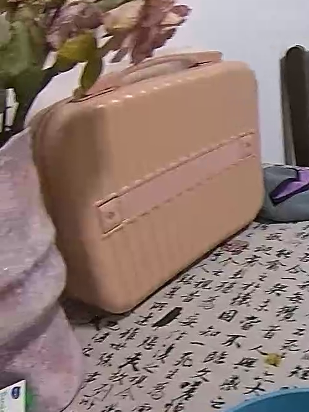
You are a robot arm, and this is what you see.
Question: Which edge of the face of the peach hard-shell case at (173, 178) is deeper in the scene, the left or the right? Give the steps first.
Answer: Normal (right, down, forward): (0.62, 0.13, -0.77)
Result: The right edge

